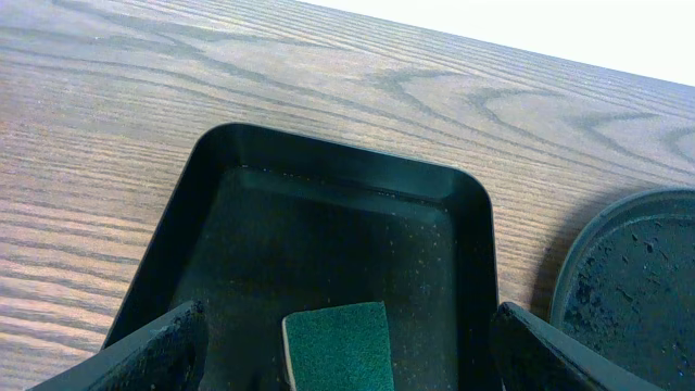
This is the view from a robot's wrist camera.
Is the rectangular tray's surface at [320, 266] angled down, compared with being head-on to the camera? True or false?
False.

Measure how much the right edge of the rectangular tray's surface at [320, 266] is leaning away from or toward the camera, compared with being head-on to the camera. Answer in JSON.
{"direction": "away", "degrees": 5}

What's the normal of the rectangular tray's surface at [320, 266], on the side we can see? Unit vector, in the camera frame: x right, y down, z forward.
[0.15, -0.51, -0.85]

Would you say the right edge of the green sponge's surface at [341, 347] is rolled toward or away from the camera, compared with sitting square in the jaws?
Away.

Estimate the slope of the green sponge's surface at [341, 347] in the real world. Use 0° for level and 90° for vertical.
5 deg.

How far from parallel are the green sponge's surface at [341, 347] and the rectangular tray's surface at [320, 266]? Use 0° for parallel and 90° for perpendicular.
4 deg.

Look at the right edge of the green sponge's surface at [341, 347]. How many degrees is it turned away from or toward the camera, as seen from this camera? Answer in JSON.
{"direction": "away", "degrees": 9}

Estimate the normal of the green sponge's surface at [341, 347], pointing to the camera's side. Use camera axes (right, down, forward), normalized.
[0.18, -0.45, -0.88]

